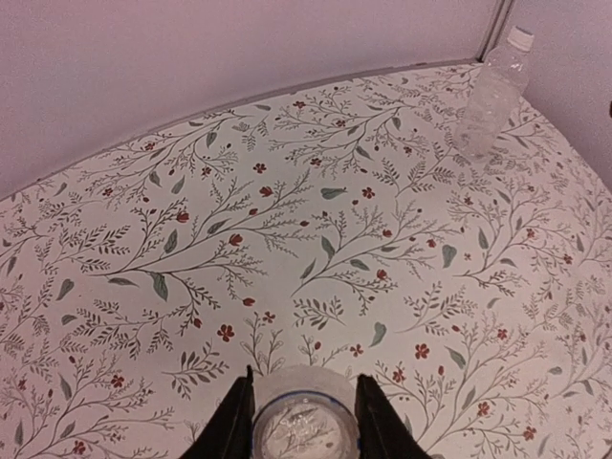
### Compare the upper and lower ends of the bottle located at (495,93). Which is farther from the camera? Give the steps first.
Ends: upper (522,28); lower (465,156)
Axis, lower to upper (right, down, forward): x=0.04, y=-0.57, z=-0.82
Result: lower

